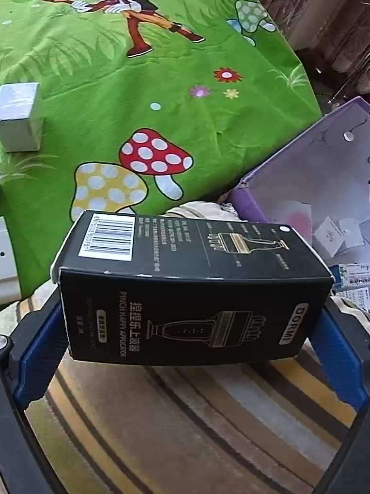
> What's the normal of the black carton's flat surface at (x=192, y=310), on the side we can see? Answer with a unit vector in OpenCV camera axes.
[0.10, 0.50, -0.86]
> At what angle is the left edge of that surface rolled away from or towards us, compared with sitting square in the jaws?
towards by 6 degrees
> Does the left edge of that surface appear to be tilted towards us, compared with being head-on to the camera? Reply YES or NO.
YES
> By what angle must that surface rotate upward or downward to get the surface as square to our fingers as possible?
turn it up by 6 degrees
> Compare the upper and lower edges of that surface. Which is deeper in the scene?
lower
